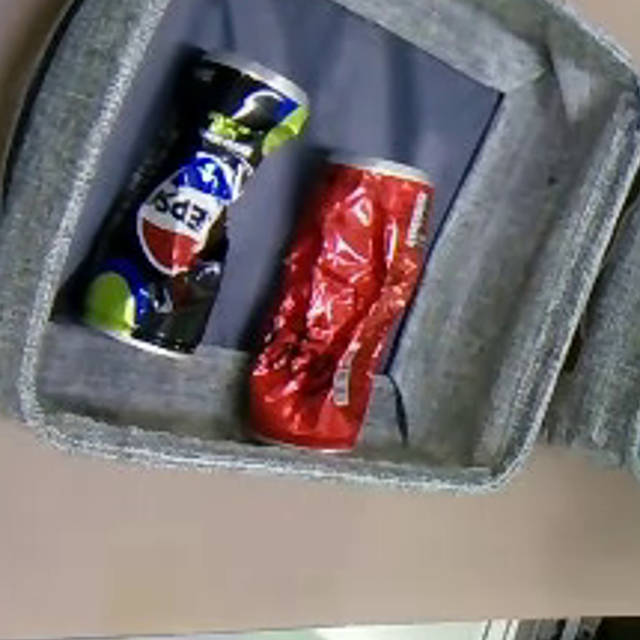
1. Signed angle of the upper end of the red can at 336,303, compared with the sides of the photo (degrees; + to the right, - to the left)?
18
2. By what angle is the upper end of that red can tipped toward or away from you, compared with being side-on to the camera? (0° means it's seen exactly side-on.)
toward by 4 deg
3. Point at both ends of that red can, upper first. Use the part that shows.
387,161 and 292,447
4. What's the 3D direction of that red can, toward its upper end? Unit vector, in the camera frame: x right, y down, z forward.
[0.30, -0.95, -0.09]
